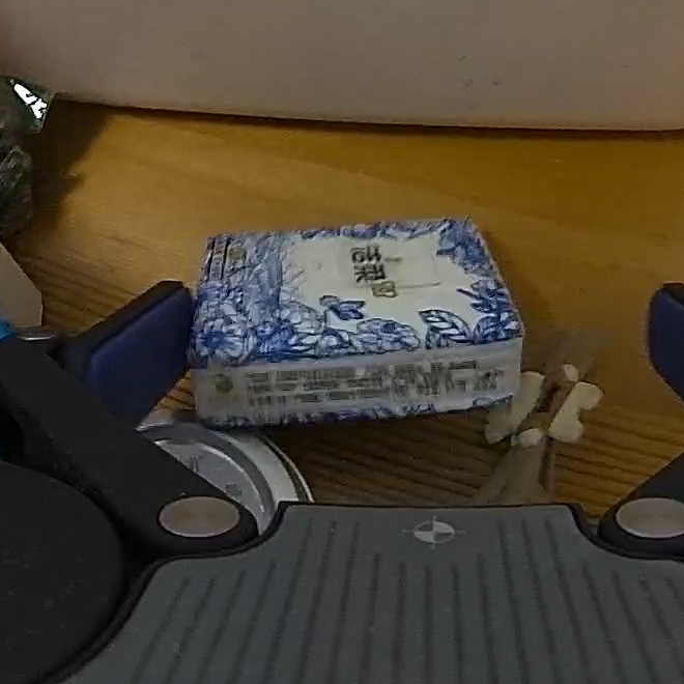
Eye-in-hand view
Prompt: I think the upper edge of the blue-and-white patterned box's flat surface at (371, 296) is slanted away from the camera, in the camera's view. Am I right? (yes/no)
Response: yes

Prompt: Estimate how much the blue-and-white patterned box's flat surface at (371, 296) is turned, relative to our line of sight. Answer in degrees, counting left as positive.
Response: 2

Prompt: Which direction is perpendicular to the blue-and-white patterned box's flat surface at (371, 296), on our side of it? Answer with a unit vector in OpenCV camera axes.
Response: x=-0.05, y=-0.67, z=-0.74

